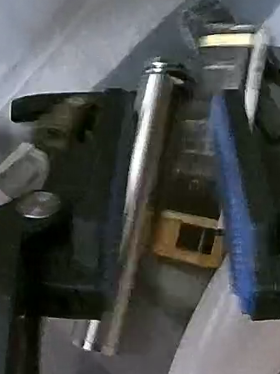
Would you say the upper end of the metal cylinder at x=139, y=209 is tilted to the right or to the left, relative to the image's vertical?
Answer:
to the right
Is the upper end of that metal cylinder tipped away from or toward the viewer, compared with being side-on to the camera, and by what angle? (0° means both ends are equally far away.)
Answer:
5 degrees away from the viewer
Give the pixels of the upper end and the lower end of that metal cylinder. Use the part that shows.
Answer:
x=165, y=59 and x=112, y=356
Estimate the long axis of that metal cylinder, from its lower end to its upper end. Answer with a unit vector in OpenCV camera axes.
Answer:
x=0.17, y=-0.98, z=0.12
